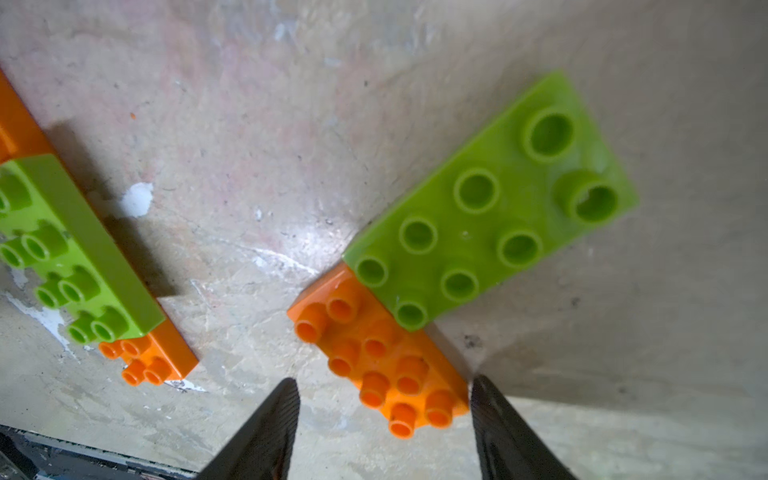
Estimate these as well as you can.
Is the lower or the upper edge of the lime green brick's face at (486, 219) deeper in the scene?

the lower edge

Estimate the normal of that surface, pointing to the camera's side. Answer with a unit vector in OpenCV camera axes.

(-0.26, 0.38, -0.88)

